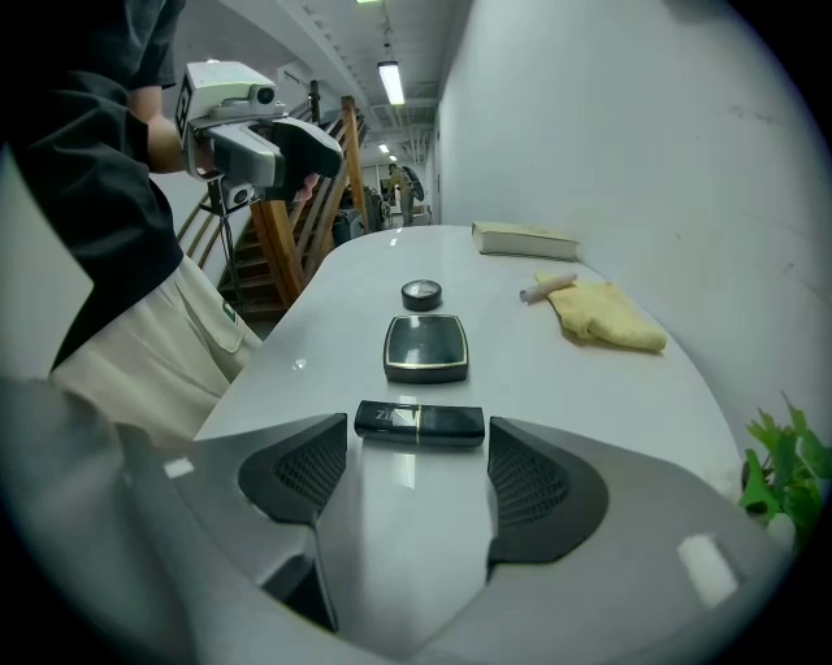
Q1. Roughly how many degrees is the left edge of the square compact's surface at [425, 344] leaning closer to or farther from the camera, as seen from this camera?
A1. 2 degrees farther.

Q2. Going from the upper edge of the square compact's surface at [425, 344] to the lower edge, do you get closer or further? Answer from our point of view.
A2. Closer.

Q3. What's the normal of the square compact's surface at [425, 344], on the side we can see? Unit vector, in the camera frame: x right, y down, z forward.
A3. [-0.06, -0.76, -0.65]

